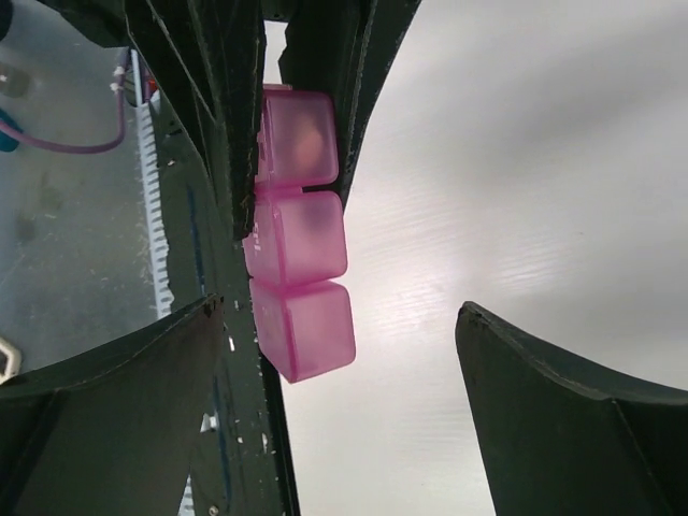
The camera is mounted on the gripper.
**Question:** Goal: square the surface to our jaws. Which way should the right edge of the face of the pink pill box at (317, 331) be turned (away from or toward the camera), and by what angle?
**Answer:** Turn it toward the camera by 27 degrees

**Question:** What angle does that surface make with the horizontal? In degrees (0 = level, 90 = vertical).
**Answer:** 54 degrees

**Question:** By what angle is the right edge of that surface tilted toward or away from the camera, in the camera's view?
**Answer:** Away by 24 degrees

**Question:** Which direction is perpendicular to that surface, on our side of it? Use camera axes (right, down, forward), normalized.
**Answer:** (0.45, 0.06, -0.89)

